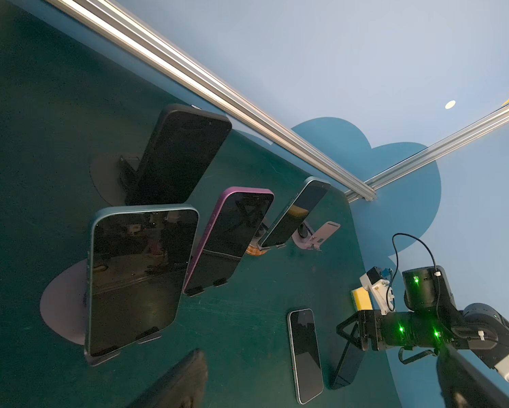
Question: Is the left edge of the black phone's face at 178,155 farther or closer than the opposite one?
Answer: closer

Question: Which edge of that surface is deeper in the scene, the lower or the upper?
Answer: the lower edge

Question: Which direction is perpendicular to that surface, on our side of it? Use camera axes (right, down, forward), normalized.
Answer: (0.46, 0.81, -0.38)

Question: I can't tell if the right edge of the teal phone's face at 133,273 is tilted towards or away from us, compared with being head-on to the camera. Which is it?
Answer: away from us

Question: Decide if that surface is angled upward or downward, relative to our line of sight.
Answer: downward

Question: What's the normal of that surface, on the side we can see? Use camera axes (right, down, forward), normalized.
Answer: (0.57, 0.52, -0.64)

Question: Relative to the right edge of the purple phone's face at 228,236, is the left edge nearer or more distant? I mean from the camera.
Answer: nearer

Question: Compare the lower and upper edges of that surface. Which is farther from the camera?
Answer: the lower edge

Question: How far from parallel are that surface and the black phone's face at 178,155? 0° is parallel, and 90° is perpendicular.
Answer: 19°

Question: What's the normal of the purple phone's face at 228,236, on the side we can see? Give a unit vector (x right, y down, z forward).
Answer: (0.55, 0.58, -0.60)

